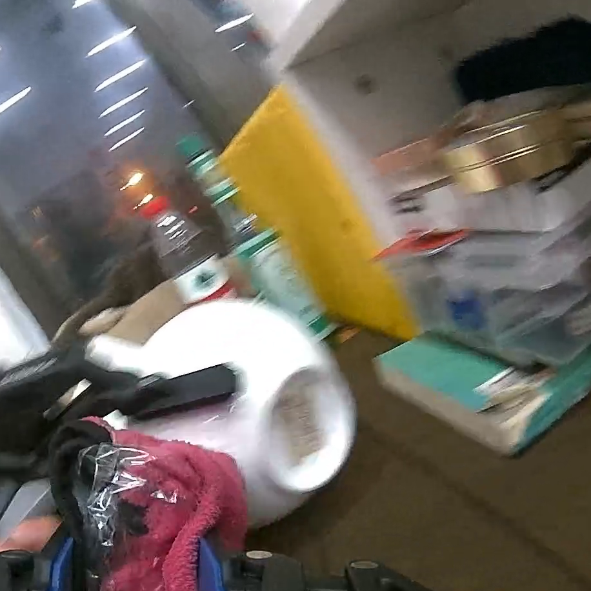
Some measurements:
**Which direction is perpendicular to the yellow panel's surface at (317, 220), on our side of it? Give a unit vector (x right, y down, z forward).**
[-0.80, 0.49, -0.34]

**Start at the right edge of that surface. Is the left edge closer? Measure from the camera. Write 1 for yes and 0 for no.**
0

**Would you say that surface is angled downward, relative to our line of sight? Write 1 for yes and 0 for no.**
1

